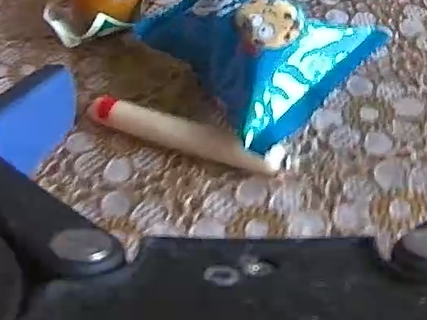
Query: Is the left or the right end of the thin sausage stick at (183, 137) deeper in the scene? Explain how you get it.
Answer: Ends: right (280, 168); left (88, 102)
Axis, left to right (right, down, forward): (0.90, 0.30, -0.30)
Result: the left end
